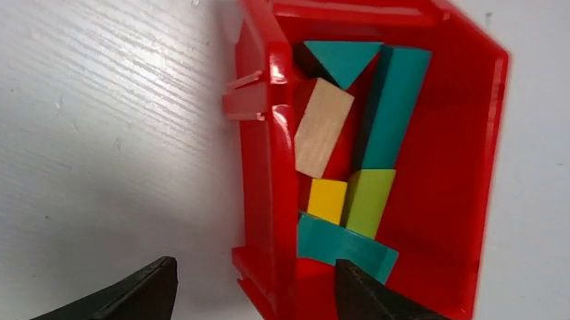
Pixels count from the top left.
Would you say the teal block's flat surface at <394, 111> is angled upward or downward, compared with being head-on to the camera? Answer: Down.
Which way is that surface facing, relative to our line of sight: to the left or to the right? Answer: Right.
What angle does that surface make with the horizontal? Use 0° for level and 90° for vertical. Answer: 12°.
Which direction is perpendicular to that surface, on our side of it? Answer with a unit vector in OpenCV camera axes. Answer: (0.27, 0.27, -0.92)
